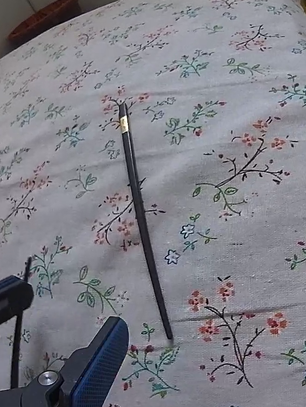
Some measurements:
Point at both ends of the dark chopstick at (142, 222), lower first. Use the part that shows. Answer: (171, 341) and (122, 102)
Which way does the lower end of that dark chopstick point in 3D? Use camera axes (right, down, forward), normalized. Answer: (0.19, 0.82, -0.54)
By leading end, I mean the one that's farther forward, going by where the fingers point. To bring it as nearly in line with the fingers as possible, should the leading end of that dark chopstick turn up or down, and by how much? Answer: turn it down by 53 degrees
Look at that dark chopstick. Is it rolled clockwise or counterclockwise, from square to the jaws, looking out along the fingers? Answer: counterclockwise
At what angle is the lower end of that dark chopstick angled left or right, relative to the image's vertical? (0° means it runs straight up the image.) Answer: right by 12 degrees
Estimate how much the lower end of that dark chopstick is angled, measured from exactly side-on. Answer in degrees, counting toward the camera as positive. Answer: 36
